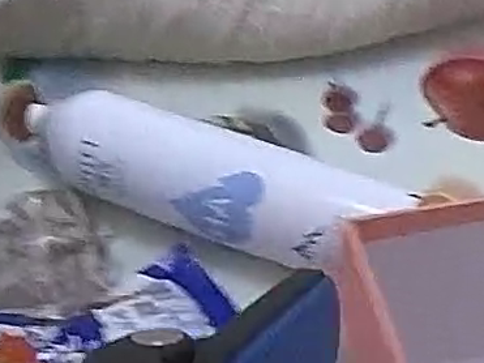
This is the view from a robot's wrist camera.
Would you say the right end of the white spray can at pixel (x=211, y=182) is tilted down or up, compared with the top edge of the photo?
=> down
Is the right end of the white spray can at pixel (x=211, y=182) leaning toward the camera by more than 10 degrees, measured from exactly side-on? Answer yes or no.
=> yes
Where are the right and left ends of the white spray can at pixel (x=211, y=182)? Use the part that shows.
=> (x=405, y=240) and (x=20, y=117)
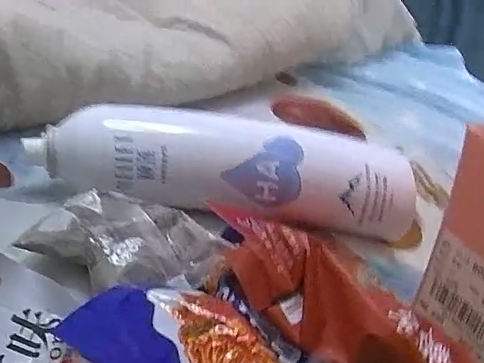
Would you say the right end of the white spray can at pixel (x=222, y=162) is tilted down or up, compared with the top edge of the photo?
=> down
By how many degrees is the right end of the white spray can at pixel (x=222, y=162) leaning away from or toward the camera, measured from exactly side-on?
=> away by 13 degrees
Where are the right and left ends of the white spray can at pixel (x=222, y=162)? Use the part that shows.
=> (x=415, y=206) and (x=22, y=146)
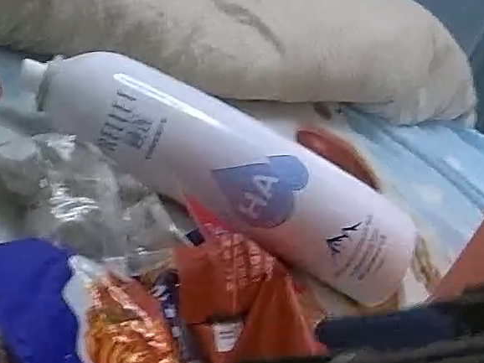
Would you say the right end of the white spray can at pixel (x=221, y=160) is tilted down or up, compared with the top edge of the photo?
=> down
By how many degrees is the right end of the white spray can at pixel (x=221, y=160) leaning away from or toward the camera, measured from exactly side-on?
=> away by 11 degrees
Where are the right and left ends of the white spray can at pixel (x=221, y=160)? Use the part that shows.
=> (x=404, y=276) and (x=24, y=64)
